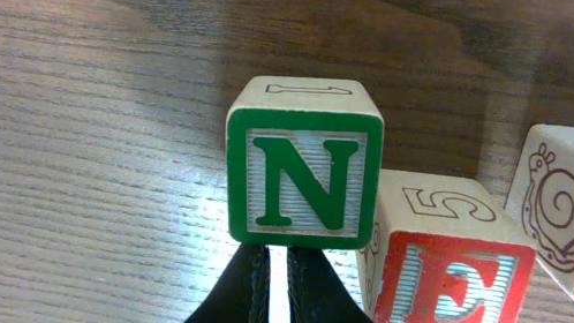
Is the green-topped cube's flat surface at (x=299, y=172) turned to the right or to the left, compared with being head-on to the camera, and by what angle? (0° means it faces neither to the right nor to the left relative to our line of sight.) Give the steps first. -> Normal (right, down, forward): x=-0.03, y=0.37, z=-0.93
Result: 0°
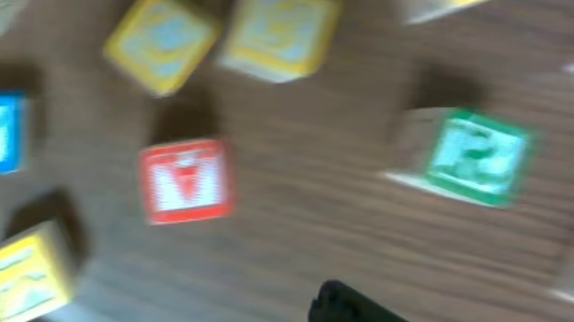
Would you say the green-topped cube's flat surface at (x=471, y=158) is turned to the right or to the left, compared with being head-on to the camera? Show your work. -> Normal (right, down, forward): x=0.25, y=0.07, z=-0.96
Result: right
